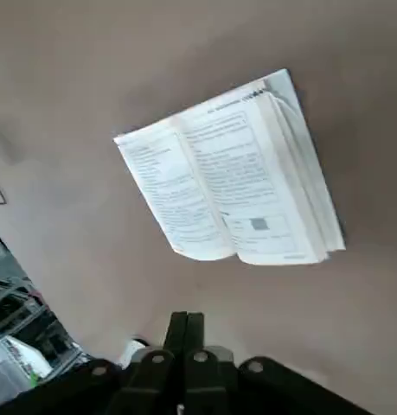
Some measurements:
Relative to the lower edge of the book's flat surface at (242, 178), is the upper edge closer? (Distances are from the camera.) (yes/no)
yes
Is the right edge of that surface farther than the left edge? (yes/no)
no
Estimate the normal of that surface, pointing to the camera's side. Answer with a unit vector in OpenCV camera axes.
[-0.56, 0.50, -0.66]
